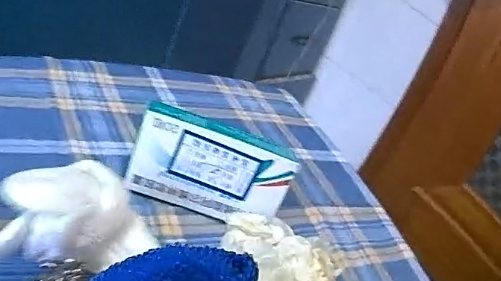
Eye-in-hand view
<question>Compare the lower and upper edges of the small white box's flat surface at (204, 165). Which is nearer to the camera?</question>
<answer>upper</answer>
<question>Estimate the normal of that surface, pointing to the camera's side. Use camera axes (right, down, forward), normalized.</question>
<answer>(0.10, 0.39, -0.92)</answer>
